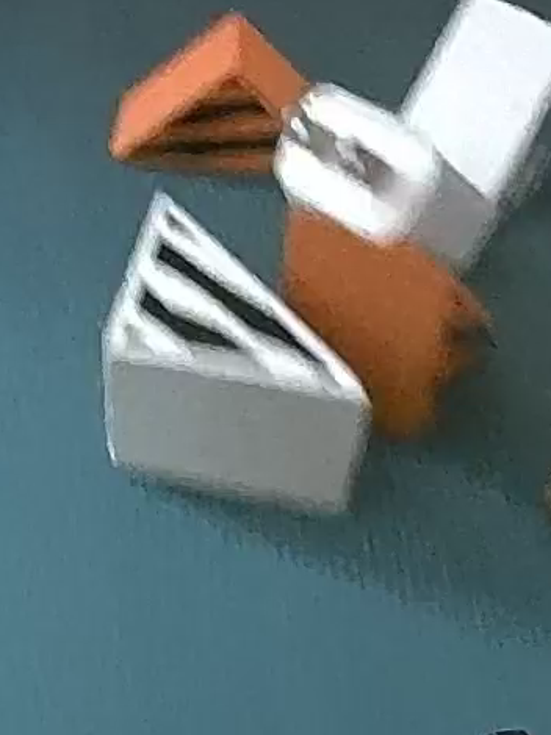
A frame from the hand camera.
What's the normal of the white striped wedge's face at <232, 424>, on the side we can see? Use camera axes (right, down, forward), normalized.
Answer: x=-0.11, y=0.69, z=-0.72
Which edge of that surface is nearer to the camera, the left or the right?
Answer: The right edge
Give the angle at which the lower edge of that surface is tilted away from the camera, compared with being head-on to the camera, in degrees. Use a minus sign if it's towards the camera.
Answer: 48
